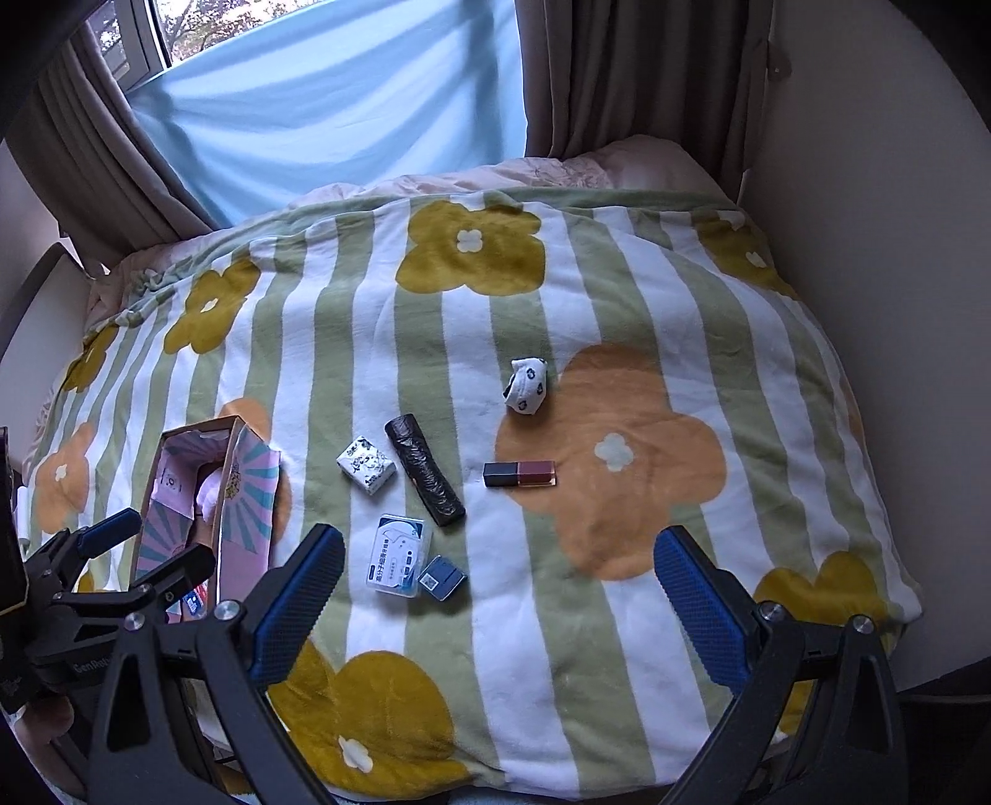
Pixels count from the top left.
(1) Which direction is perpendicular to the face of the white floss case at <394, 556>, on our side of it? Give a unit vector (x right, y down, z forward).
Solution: x=-0.07, y=-0.53, z=-0.84
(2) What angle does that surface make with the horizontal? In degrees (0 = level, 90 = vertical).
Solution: 5 degrees.
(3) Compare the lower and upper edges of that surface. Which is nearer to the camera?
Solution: The lower edge.
